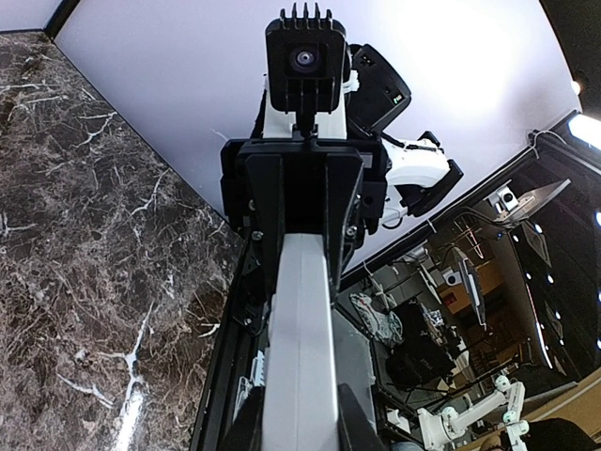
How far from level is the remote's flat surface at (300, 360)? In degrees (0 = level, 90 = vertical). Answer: 49 deg.
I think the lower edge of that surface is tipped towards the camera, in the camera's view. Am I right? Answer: Yes.
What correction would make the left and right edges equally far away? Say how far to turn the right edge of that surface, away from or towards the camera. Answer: Turn it towards the camera by 2 deg.
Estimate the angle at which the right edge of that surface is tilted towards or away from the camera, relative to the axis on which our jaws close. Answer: Away from the camera by 2 deg.
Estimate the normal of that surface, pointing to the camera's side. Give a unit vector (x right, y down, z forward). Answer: [0.02, -0.88, -0.47]
